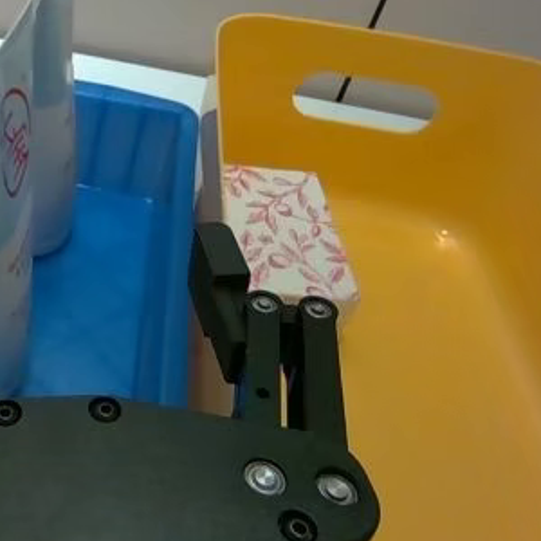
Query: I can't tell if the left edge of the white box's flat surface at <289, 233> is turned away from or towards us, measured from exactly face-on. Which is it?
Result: towards
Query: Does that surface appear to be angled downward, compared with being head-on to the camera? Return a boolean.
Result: false
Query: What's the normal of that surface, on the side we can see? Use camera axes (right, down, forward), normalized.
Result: x=0.30, y=-0.66, z=-0.69
